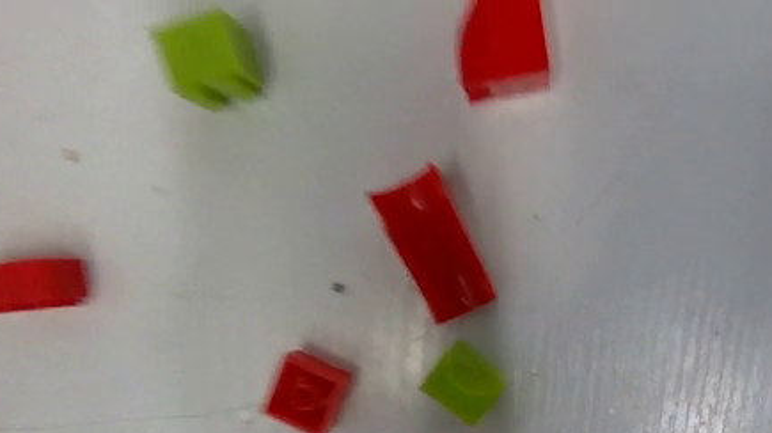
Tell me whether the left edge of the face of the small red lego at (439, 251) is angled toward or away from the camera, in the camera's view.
Away
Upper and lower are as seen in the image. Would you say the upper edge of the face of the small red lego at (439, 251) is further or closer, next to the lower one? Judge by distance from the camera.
Closer
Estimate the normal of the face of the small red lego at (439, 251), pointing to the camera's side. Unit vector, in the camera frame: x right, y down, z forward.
x=-0.20, y=0.29, z=-0.94
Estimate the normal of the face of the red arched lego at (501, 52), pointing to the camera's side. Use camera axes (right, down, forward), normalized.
x=-0.24, y=-0.07, z=-0.97
